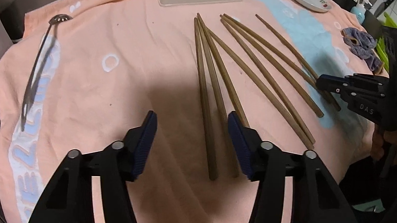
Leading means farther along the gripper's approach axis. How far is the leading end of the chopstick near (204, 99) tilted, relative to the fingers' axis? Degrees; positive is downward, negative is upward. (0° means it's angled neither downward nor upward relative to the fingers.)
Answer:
-37
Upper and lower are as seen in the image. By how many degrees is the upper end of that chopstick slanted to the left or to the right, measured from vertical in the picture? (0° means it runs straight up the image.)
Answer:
7 deg left
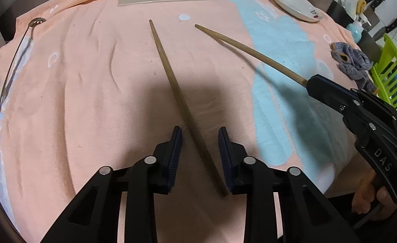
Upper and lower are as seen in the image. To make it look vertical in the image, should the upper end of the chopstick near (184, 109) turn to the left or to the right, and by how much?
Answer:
Turn it 23 deg right
